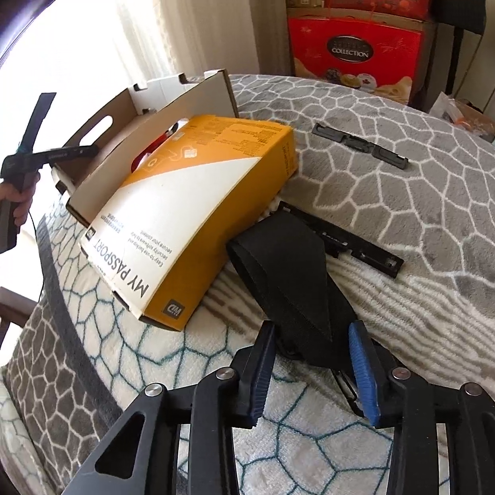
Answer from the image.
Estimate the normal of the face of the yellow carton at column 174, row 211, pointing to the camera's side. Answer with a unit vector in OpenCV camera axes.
(-0.26, -0.50, -0.83)
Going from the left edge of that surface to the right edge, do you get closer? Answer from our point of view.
Yes
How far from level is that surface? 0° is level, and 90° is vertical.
1°
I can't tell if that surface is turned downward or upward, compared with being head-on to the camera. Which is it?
Up
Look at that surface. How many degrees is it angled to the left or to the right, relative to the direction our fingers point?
Left by 2°
